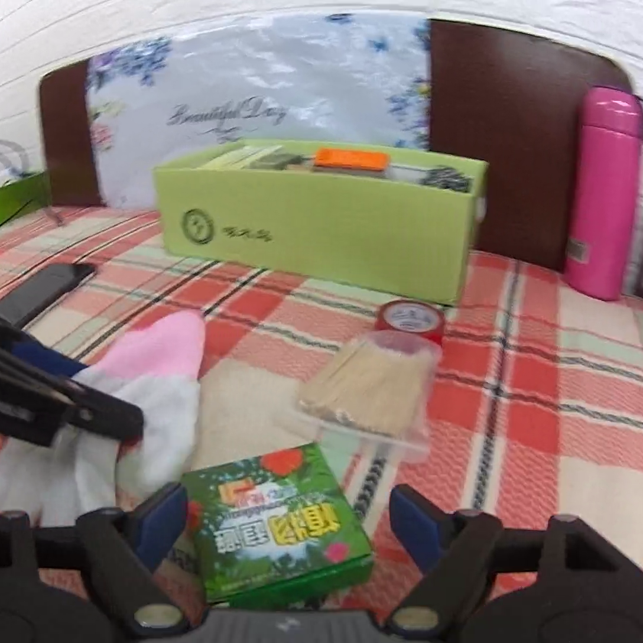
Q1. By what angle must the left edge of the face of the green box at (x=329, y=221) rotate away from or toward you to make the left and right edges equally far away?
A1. turn it toward me by 23 deg

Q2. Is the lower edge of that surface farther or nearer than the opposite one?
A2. farther

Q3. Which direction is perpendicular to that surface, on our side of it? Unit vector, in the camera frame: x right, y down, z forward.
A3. (-0.40, 0.49, -0.77)

